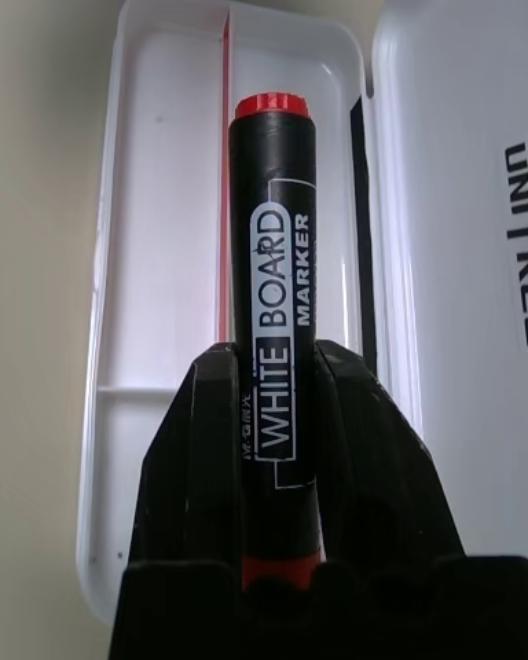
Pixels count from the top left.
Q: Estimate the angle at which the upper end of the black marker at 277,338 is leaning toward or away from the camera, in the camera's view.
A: away by 2 degrees
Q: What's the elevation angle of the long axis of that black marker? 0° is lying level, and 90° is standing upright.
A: 9 degrees
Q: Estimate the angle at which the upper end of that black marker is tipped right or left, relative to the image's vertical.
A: left by 2 degrees
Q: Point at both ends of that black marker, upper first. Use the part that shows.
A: 269,92 and 284,587
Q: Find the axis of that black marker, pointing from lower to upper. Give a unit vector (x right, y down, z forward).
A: (-0.03, -1.00, 0.05)
